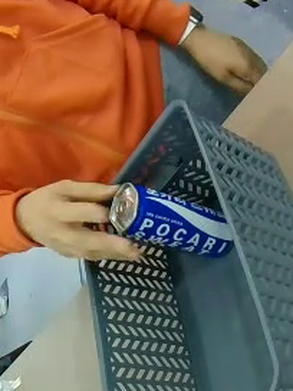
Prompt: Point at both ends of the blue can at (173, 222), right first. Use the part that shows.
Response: (233, 242) and (112, 204)

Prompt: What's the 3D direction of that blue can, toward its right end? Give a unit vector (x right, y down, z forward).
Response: x=0.82, y=0.26, z=0.52

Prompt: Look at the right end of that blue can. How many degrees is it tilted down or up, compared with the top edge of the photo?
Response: Down by 17°.

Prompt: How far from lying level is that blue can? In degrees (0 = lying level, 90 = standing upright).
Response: 88°.

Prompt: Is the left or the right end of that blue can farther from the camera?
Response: Right.

